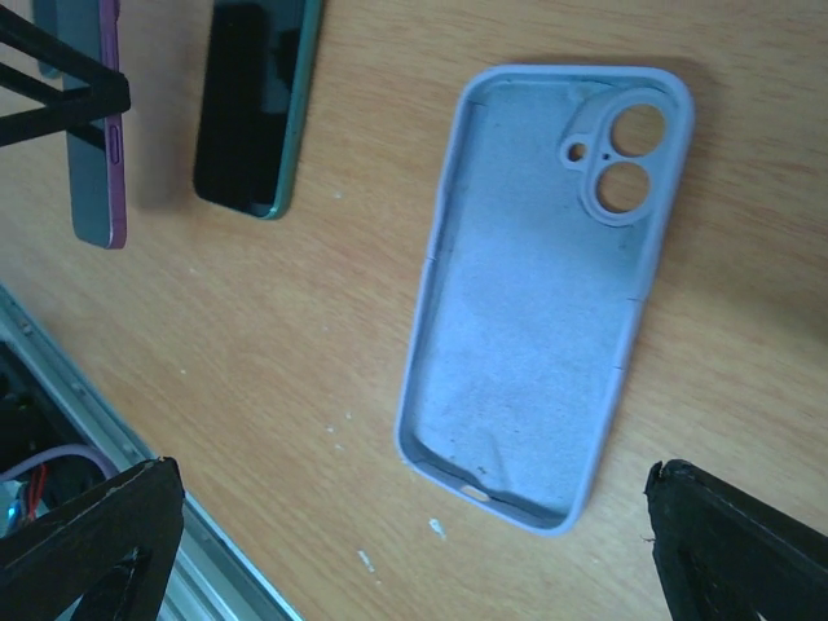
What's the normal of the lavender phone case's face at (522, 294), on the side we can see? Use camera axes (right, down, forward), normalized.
[-0.55, 0.06, -0.83]

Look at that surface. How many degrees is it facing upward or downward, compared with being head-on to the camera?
down by 2 degrees

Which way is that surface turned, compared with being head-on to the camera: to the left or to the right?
left

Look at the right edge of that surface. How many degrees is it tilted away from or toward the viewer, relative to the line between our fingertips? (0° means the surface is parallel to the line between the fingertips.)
toward by 33 degrees

